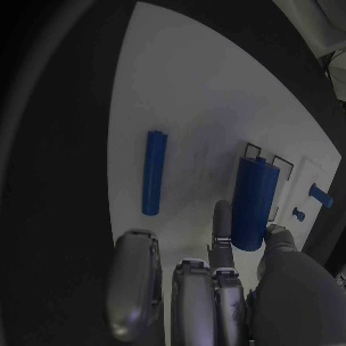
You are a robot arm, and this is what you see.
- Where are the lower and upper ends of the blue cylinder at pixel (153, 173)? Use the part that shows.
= (150, 215) and (158, 131)
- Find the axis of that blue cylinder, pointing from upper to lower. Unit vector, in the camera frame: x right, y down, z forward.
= [-0.14, 0.96, 0.23]
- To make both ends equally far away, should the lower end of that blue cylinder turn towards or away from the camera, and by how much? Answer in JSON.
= {"turn": "towards", "degrees": 15}
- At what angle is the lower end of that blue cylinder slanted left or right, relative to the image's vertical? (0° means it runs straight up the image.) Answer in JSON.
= {"direction": "left", "degrees": 5}
